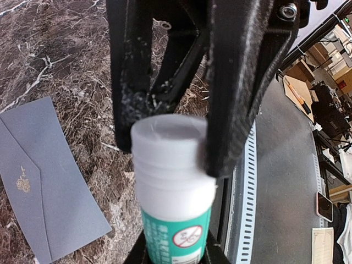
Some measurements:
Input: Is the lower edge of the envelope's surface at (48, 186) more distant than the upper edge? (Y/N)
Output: N
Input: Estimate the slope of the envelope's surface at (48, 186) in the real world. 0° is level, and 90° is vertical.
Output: 0°
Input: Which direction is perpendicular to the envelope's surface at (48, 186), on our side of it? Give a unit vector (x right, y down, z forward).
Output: [0.43, -0.43, -0.79]
